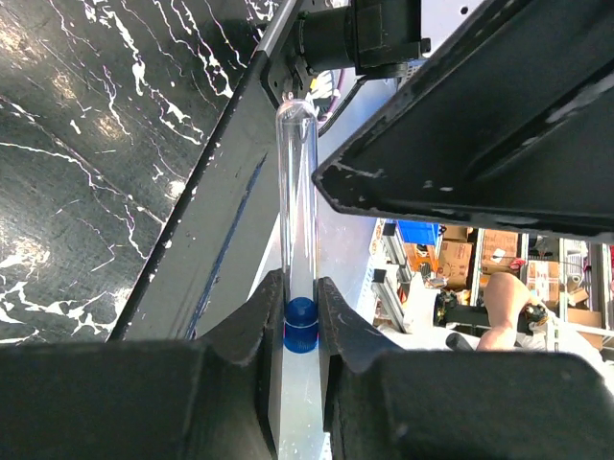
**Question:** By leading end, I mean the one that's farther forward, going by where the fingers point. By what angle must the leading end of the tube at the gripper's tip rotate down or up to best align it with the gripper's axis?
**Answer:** turn it 61° down

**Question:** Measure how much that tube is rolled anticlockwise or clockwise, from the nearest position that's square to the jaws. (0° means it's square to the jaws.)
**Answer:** 2° anticlockwise

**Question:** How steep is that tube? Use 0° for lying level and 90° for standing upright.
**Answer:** 5°

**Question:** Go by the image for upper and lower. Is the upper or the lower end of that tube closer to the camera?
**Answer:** upper

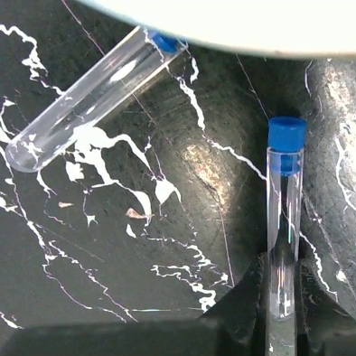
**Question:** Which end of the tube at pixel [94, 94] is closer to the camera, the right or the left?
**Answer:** right

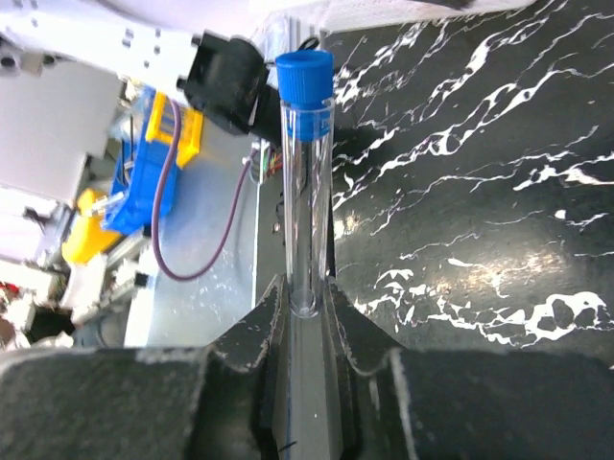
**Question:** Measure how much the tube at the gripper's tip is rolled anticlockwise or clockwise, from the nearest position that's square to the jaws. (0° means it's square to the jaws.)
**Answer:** 0°

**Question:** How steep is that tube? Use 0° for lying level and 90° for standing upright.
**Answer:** 38°

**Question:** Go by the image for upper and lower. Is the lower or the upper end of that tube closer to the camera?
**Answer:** upper

